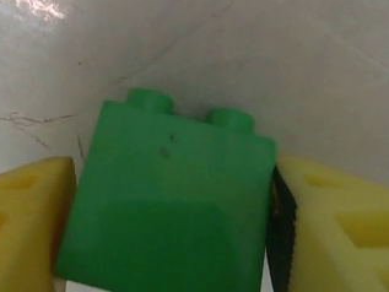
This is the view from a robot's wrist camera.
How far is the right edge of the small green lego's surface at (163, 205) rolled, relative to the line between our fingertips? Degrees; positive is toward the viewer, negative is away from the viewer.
1
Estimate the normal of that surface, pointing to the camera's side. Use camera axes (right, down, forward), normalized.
[0.04, -0.09, -0.99]
